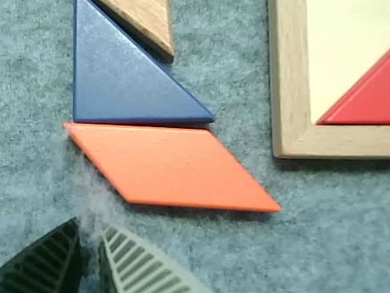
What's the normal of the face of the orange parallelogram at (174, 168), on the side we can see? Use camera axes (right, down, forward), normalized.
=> (0.15, -0.17, -0.97)
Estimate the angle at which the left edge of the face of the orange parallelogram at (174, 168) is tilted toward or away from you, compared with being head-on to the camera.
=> Toward by 6 deg
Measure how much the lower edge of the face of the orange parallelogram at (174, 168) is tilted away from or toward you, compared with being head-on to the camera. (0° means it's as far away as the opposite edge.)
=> Toward by 6 deg
